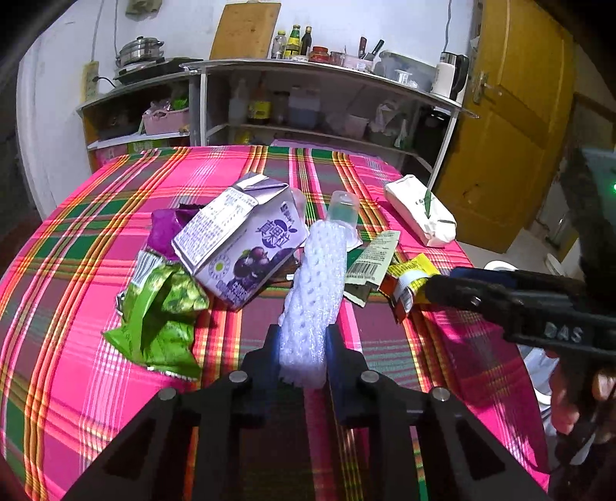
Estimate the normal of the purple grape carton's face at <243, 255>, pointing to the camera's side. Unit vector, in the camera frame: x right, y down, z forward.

(0.76, 0.38, -0.53)

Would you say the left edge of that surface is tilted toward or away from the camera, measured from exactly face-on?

toward the camera

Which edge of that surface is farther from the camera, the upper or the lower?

the lower edge

